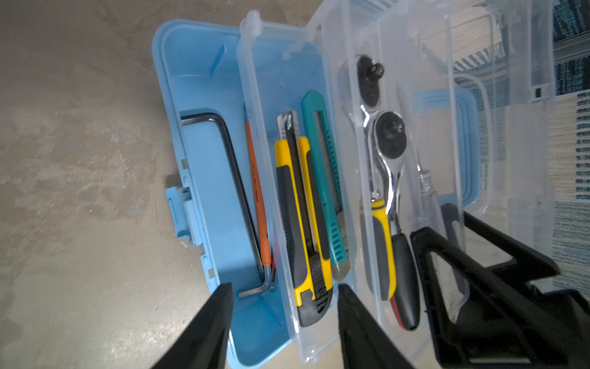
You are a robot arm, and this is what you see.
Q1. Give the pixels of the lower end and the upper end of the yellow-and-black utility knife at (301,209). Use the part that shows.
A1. (317,325) and (287,109)

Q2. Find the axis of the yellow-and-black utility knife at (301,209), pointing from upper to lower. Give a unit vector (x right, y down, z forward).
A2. [0.15, 0.99, 0.06]

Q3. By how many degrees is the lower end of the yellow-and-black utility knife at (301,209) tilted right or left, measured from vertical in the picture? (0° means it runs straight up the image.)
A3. Right by 8 degrees

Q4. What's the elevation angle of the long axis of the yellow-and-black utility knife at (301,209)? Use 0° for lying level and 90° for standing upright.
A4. 4 degrees

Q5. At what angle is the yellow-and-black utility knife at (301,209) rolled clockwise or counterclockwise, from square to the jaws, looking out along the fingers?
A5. Counterclockwise by 10 degrees

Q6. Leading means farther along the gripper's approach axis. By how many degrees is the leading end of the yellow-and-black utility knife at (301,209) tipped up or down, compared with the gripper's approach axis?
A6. Up by 65 degrees

